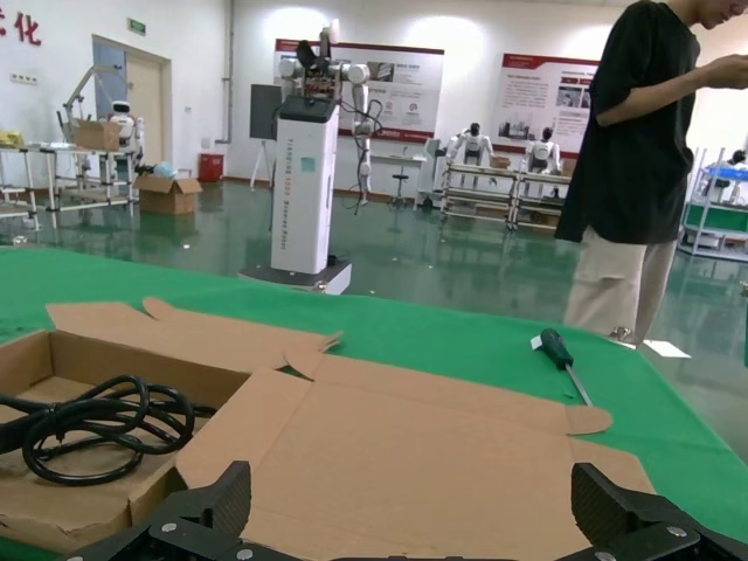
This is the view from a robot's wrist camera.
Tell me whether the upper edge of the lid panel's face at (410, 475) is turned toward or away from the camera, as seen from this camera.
Away from the camera

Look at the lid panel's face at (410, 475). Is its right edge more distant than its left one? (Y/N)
Y

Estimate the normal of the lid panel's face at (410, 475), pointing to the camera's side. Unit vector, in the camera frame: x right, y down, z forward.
[0.14, -0.93, -0.33]

